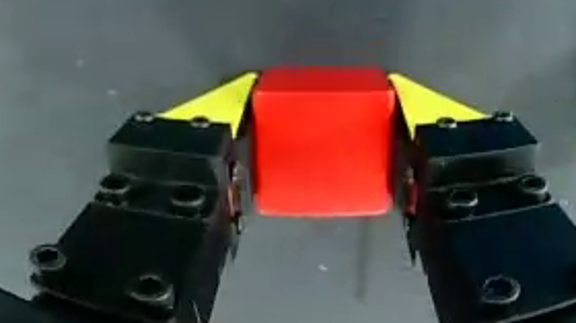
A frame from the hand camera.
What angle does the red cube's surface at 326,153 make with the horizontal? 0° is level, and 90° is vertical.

3°

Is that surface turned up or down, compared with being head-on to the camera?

down

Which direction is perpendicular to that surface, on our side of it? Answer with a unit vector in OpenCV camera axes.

[-0.08, 0.38, -0.92]

